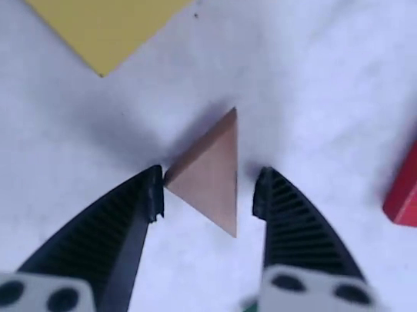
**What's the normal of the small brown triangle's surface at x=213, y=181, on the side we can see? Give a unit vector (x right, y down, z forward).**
(0.05, 0.45, -0.89)

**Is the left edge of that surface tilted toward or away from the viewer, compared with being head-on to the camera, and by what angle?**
4° toward

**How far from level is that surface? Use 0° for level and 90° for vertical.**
5°

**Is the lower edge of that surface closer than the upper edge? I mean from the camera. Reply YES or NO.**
NO

